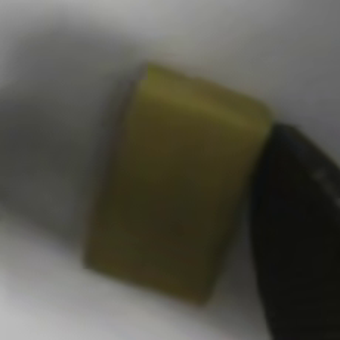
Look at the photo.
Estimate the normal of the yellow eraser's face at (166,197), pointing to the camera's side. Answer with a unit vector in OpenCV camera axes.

[-0.05, 0.44, -0.90]

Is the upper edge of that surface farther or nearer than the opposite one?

nearer

